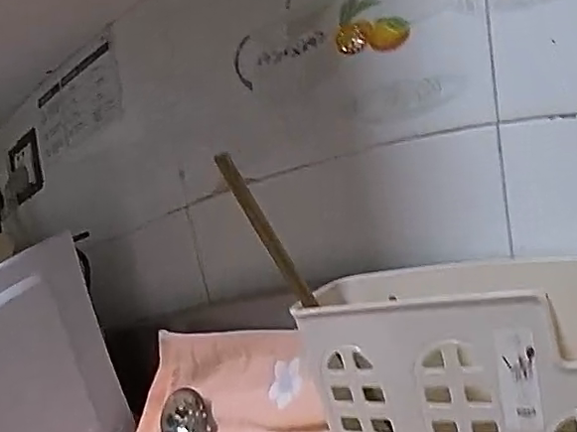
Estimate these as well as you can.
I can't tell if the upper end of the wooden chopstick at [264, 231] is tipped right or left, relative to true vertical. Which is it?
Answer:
left
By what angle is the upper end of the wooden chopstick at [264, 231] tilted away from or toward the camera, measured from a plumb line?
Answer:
0 degrees
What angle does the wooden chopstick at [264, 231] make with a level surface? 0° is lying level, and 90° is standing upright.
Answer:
73 degrees
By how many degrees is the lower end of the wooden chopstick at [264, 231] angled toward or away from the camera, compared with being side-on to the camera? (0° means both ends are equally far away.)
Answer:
4 degrees away
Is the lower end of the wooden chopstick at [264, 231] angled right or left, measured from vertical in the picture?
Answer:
right
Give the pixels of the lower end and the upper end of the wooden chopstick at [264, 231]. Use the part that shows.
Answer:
[313, 309] and [218, 153]
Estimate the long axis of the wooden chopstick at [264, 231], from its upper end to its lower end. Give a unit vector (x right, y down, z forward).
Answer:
(0.52, 0.85, 0.06)
